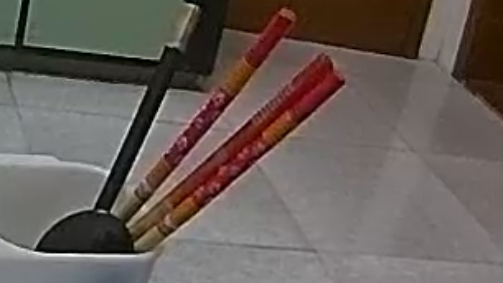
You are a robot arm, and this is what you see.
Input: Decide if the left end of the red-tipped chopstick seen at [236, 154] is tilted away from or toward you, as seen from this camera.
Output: Away
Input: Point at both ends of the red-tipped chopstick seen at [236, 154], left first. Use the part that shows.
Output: [135, 244] and [333, 61]
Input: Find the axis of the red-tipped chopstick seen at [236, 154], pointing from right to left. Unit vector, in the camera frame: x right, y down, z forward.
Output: (-0.69, 0.62, 0.38)
